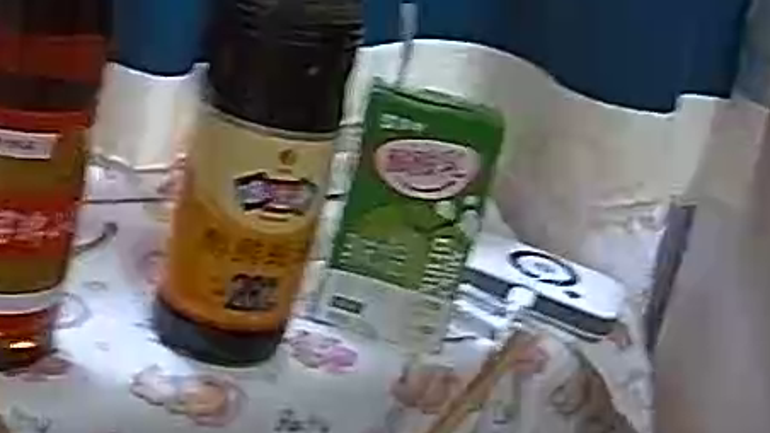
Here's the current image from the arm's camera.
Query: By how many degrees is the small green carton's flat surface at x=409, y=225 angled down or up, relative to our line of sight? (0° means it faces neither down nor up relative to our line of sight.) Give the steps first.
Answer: Normal (right, down, forward): (-0.01, 0.29, -0.96)
Result: Down by 17°.
